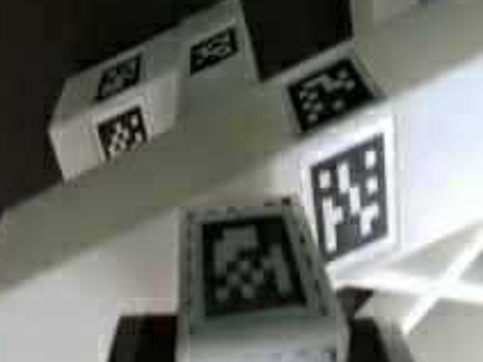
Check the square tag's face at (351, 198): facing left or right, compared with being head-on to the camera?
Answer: Right.
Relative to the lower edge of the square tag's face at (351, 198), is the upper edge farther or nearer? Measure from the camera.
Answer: Nearer.
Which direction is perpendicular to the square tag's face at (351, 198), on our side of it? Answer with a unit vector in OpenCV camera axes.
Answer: (0.10, 0.49, -0.87)
